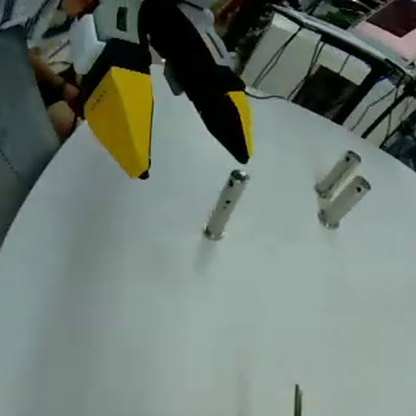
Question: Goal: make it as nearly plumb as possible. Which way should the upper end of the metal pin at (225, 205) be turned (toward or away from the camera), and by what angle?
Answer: 0 degrees

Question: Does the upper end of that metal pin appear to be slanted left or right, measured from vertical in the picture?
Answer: right

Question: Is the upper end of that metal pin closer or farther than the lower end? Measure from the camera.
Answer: closer

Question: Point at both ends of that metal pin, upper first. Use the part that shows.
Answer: (242, 171) and (209, 239)

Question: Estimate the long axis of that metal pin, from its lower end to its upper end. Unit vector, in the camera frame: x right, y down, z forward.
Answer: x=0.26, y=-0.67, z=-0.70

